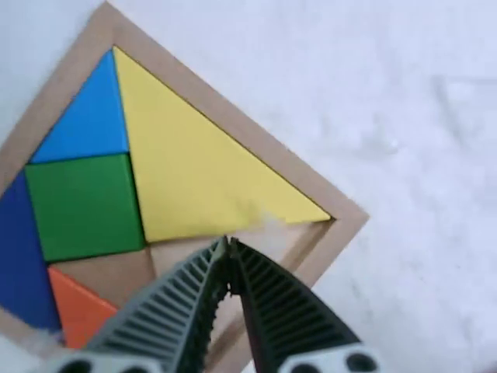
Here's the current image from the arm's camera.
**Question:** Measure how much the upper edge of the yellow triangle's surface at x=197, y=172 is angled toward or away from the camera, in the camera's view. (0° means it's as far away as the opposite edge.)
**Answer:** 6° toward

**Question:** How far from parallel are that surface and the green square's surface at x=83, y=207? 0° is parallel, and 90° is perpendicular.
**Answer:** 0°

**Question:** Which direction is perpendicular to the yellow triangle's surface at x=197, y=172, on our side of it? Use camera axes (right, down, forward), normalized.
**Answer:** [0.04, 0.14, -0.99]

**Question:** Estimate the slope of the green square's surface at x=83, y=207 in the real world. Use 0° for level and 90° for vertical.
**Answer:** 1°

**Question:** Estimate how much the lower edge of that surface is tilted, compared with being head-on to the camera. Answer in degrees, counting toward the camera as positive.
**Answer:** -12

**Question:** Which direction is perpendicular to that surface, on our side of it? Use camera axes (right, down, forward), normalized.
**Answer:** [0.04, 0.14, -0.99]

